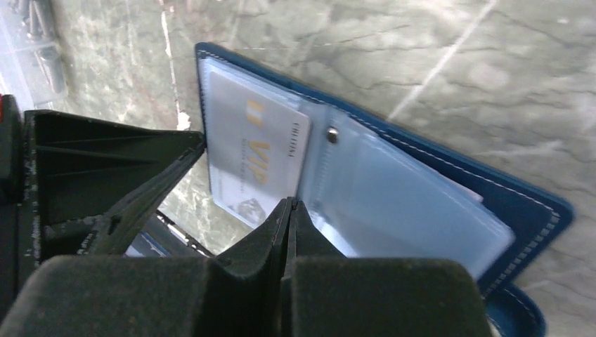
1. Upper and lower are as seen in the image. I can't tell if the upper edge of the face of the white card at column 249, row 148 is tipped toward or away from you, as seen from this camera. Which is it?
toward
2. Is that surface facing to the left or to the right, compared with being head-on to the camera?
left
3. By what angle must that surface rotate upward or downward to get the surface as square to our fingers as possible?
turn it 15° down
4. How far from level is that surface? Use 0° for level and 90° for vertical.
2°
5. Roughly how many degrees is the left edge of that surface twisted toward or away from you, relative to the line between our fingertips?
34° away
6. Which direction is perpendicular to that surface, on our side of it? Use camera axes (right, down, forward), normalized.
(-0.57, 0.47, -0.67)
